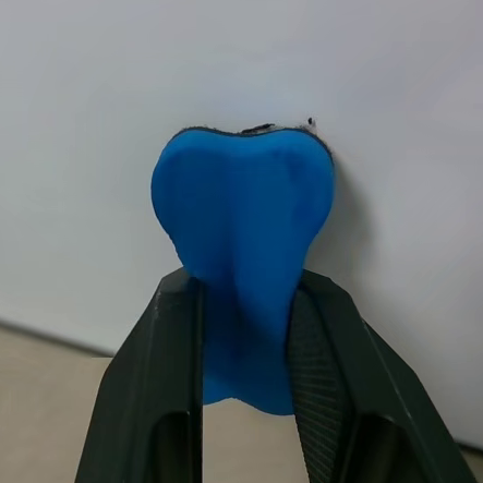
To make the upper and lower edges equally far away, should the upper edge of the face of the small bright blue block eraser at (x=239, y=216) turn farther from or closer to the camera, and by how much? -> turn it 15 degrees farther from the camera
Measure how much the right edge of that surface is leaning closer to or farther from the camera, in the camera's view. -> 7 degrees closer
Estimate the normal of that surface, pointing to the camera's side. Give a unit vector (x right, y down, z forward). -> (-0.11, 0.30, -0.95)
